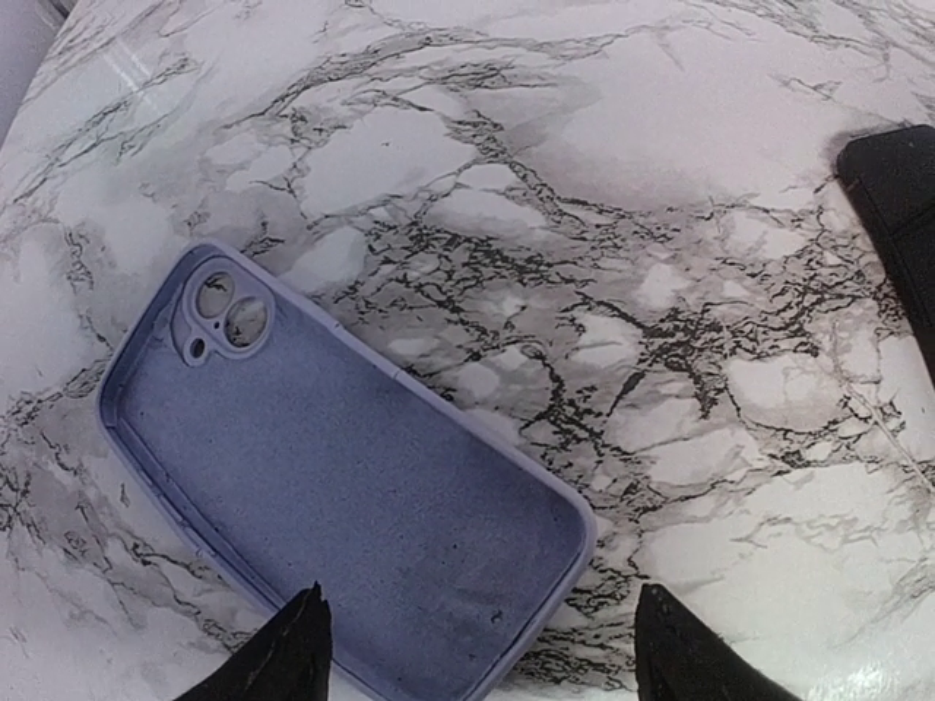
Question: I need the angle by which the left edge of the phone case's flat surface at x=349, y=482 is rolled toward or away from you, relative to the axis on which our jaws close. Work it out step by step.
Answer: Normal (right, down, forward): (-0.12, -0.22, -0.97)
Line between the fingertips: (1.00, -0.02, -0.03)
Result: Away from me by 5°

